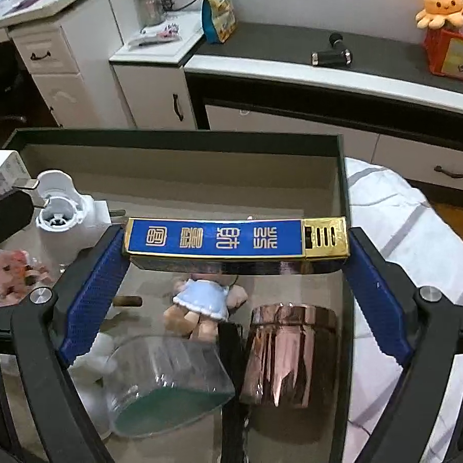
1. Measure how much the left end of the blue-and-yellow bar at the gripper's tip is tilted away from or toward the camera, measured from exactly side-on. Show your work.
Ends: left column 123, row 243; right column 348, row 240
Axis, right to left (right, down, forward): [-0.99, 0.01, 0.12]
Result: away by 7 deg
